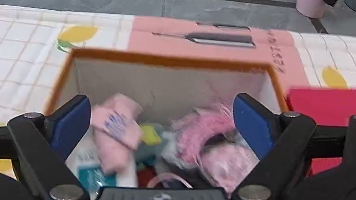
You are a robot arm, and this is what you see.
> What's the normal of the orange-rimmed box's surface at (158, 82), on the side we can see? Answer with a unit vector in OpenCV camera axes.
x=0.03, y=0.67, z=-0.74
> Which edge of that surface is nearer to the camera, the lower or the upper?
Upper.
